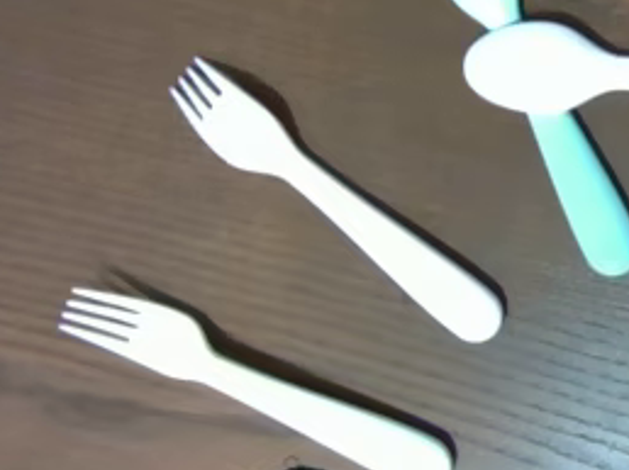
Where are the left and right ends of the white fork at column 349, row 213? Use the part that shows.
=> column 177, row 77 and column 498, row 329
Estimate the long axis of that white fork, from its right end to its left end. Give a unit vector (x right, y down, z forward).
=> (-0.71, -0.61, 0.35)
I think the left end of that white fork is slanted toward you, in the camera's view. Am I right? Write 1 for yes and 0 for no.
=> 0
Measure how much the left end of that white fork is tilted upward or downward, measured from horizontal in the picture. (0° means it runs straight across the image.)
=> 38° up
